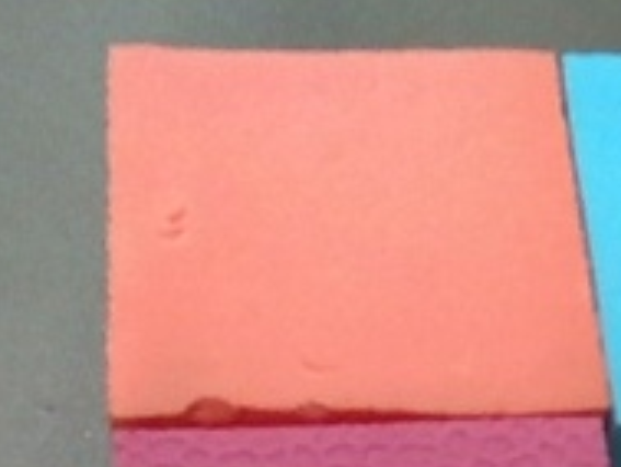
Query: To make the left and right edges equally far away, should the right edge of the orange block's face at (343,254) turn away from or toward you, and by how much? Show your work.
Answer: Normal (right, down, forward): (0.06, -0.66, -0.75)
Result: turn it 6° toward me
